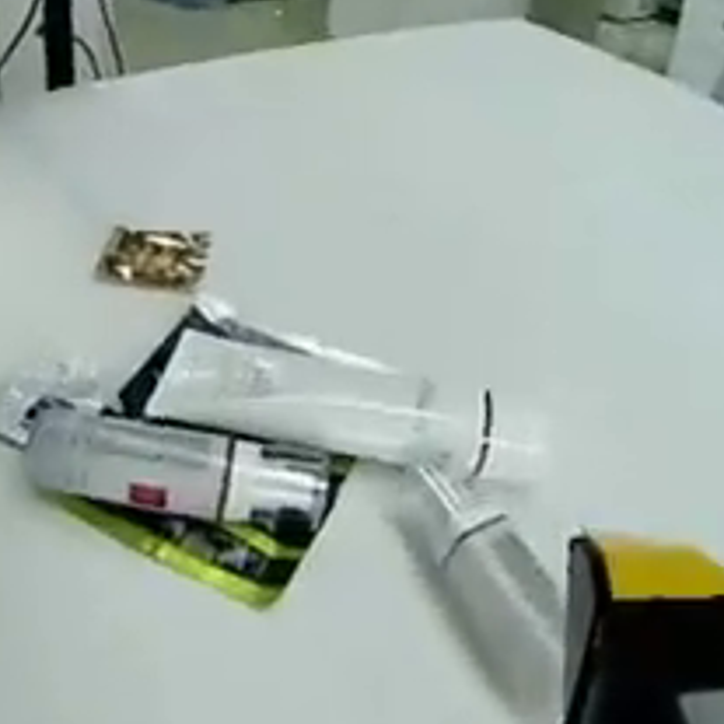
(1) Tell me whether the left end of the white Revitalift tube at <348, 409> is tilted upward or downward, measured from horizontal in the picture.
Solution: upward
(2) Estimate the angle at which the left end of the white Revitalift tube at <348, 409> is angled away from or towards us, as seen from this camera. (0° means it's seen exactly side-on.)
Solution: away from us by 3°
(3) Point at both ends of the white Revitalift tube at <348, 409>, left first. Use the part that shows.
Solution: <157, 365> and <539, 446>
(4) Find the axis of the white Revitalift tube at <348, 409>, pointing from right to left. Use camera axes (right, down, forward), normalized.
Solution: x=-0.98, y=-0.20, z=0.05
